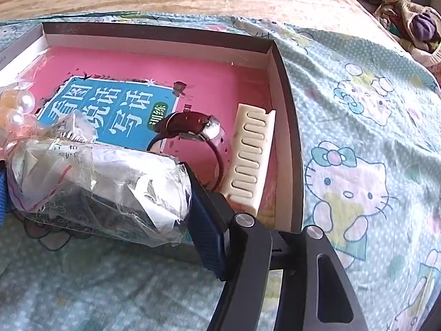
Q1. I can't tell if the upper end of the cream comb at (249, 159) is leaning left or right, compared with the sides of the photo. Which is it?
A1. Right.

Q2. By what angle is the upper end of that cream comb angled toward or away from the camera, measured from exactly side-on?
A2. 29° away.

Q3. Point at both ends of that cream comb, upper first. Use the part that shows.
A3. (258, 105) and (237, 212)

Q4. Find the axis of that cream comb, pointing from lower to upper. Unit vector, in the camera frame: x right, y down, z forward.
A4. x=0.22, y=-0.87, z=0.43

